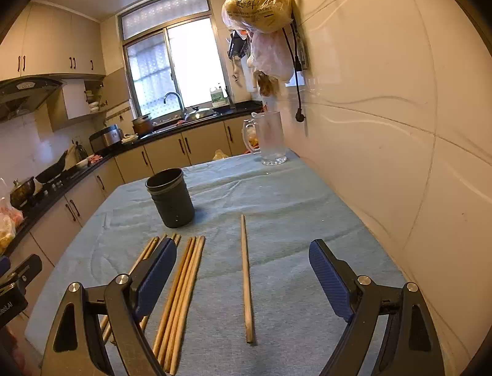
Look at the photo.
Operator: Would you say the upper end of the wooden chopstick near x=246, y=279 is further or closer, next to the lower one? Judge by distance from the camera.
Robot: further
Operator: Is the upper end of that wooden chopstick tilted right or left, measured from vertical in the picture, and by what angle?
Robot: 3° left
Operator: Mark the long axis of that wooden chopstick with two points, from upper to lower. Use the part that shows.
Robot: x=242, y=214 and x=250, y=343
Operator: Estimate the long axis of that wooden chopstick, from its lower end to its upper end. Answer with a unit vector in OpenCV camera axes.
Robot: [-0.05, -0.44, 0.90]
